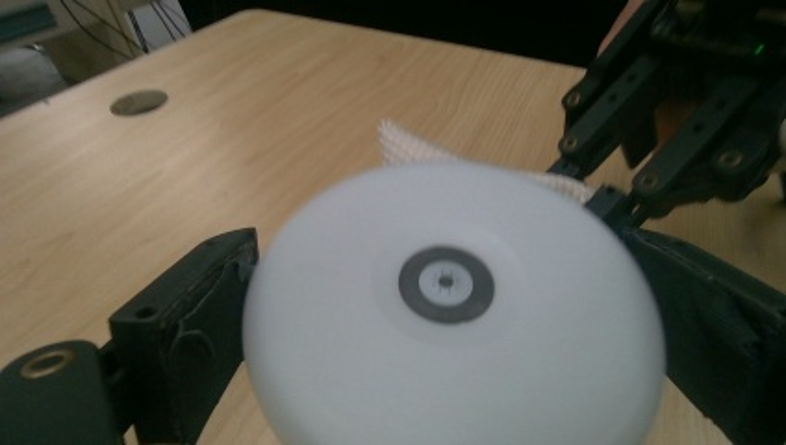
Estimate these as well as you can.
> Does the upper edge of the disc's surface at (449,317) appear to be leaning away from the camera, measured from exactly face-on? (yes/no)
Yes
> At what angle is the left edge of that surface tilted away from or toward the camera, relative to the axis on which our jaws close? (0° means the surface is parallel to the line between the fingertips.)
Away from the camera by 3 degrees
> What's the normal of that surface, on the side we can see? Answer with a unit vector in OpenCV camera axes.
[-0.05, -0.65, -0.76]
